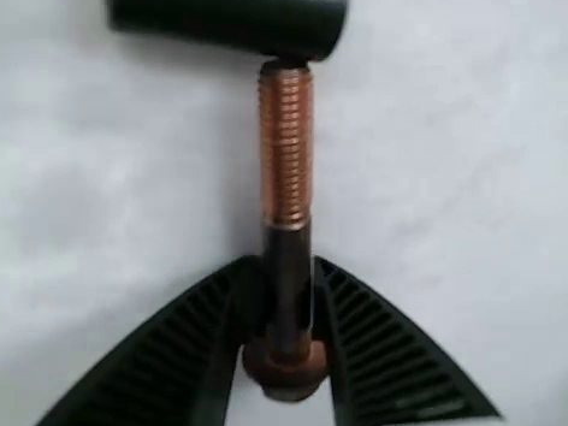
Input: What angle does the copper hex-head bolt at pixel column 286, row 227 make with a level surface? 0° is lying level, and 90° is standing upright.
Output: 0°
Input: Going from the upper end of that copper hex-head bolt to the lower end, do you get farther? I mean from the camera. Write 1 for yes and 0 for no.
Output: 1
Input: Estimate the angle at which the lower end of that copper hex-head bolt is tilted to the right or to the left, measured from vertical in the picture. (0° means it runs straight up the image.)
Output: 0°
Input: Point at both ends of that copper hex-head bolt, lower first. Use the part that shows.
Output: column 285, row 400 and column 286, row 60
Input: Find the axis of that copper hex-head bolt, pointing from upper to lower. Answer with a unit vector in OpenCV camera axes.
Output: x=0.00, y=0.89, z=0.46
